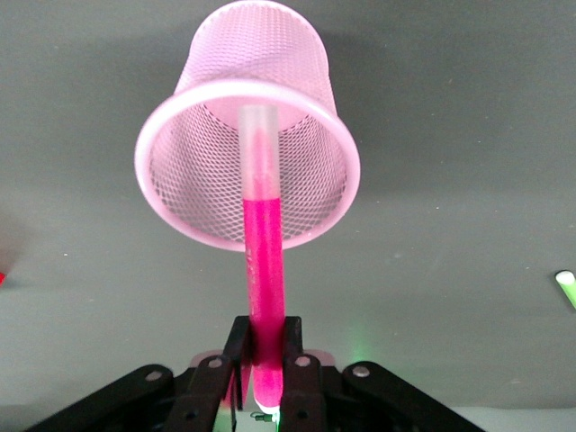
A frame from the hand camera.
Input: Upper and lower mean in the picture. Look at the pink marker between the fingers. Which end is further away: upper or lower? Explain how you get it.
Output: Ends: upper (259, 105); lower (271, 412)
Axis, lower to upper (right, down, forward): (-0.02, -0.98, -0.18)
Result: lower
